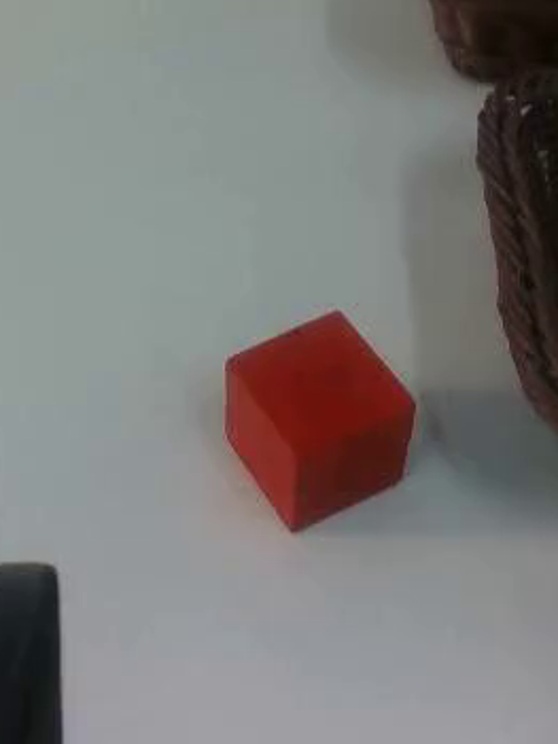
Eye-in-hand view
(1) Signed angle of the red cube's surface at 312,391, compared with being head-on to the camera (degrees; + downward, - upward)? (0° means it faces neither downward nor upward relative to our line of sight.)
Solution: -37
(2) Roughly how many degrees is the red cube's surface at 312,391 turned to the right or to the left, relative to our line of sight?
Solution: 5 deg to the right
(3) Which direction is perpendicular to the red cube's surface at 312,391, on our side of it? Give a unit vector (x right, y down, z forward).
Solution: x=0.04, y=-0.62, z=-0.79
